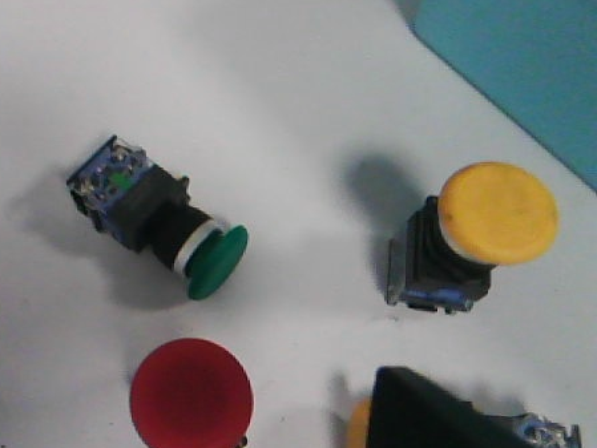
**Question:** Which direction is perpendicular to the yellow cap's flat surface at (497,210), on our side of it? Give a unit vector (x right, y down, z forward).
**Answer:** [0.14, -0.36, -0.92]

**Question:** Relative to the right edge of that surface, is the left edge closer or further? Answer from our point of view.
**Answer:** closer

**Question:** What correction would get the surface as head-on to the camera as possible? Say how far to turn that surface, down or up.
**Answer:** turn it 24 degrees down

